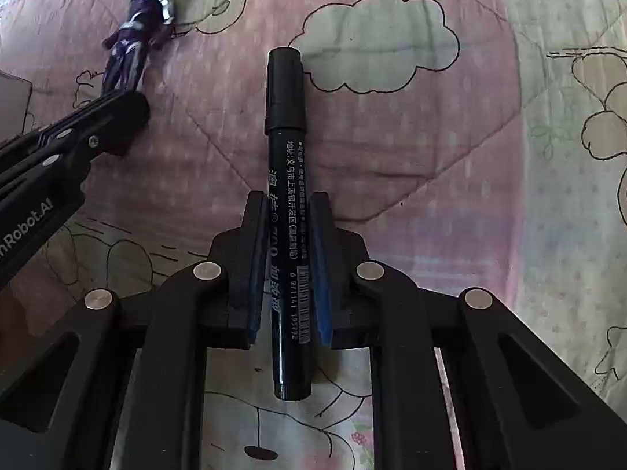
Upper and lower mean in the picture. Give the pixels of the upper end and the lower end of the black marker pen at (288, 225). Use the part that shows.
(285, 47) and (291, 400)
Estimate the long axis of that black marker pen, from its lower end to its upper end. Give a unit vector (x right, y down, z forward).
x=-0.03, y=-1.00, z=0.01
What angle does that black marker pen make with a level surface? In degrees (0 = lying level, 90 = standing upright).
3 deg
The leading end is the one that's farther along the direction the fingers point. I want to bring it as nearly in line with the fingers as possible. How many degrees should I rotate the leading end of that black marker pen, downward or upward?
Turn it downward by 54 deg
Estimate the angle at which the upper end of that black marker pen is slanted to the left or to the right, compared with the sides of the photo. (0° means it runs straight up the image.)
To the left by 1 deg
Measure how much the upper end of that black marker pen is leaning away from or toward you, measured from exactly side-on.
Away from me by 3 deg
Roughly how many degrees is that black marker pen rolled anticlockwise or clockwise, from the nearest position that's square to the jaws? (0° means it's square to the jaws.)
Anticlockwise by 1 deg
